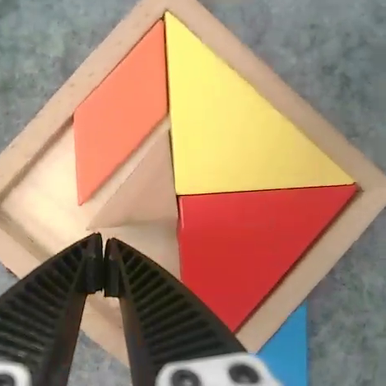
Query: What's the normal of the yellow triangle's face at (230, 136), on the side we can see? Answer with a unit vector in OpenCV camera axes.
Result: (0.19, -0.01, -0.98)
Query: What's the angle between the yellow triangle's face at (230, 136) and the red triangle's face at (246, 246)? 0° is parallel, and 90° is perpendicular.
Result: 1°
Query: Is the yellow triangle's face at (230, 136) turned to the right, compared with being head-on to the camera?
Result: yep
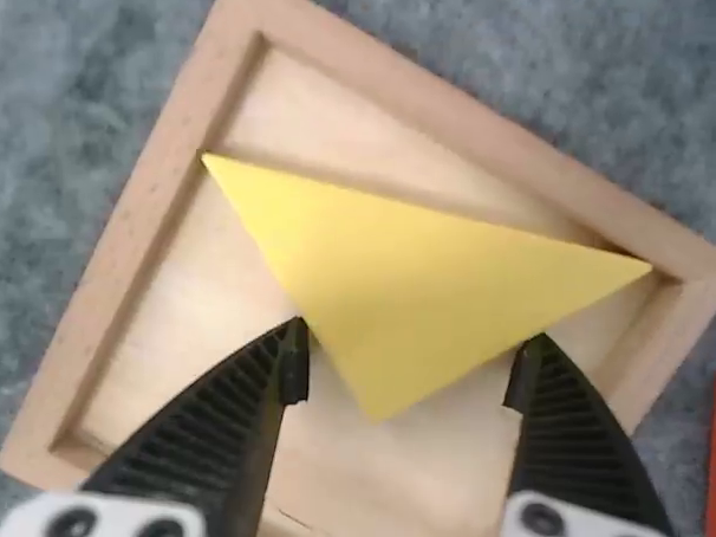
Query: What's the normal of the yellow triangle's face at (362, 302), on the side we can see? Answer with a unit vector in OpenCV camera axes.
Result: (-0.16, 0.26, -0.95)
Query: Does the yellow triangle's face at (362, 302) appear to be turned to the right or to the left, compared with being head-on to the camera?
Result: to the left
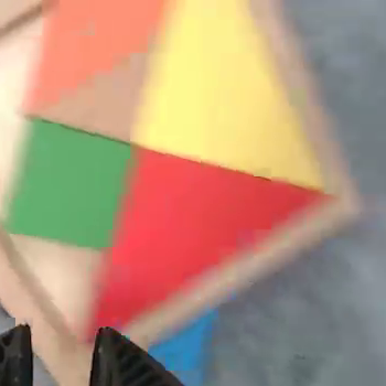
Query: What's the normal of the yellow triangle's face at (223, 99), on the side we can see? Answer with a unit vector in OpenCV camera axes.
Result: (0.37, 0.00, -0.93)
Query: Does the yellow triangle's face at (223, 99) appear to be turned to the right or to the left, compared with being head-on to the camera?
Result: to the right
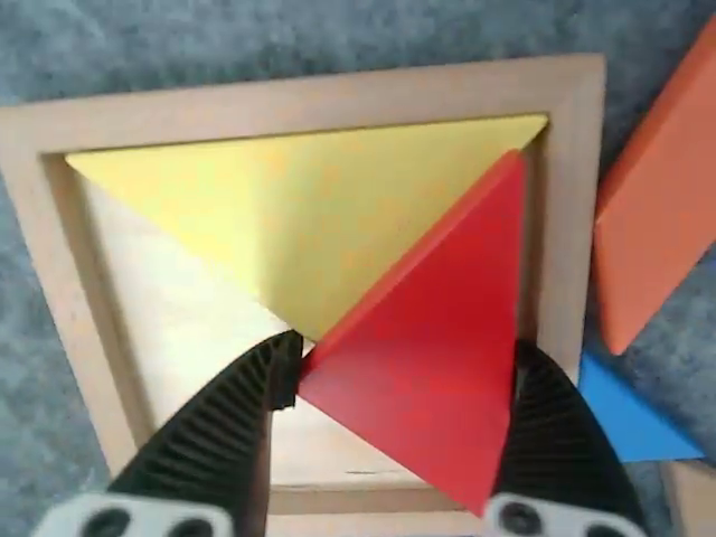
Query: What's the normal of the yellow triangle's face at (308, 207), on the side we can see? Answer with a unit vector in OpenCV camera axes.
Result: (-0.10, 0.37, -0.93)
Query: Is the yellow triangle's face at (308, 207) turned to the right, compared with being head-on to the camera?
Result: nope
